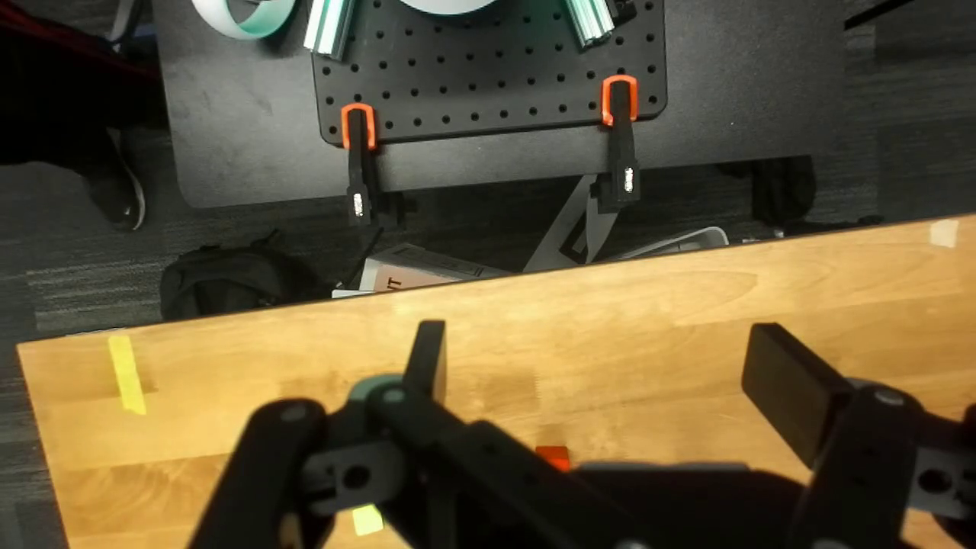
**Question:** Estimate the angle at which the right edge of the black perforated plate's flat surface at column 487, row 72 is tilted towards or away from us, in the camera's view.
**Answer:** 2° towards.

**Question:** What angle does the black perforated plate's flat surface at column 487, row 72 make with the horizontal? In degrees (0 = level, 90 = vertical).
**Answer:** 4°.

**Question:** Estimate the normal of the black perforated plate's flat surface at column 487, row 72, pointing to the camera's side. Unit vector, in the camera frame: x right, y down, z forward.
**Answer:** x=-0.03, y=0.12, z=-0.99

